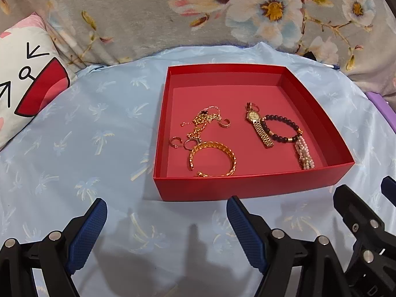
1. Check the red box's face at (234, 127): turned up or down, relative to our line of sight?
up
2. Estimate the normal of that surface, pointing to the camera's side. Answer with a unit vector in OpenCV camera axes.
x=-0.01, y=-0.64, z=-0.77
